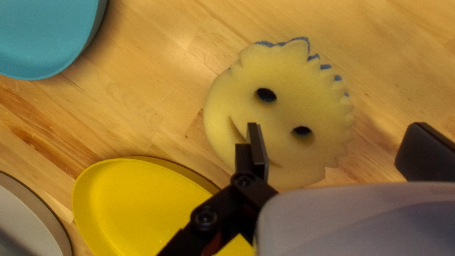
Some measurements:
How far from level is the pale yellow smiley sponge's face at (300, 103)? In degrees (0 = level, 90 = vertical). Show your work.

Normal (right, down, forward): [-0.32, 0.42, -0.85]
Up: [-0.31, 0.41, -0.86]
Result: 1°.

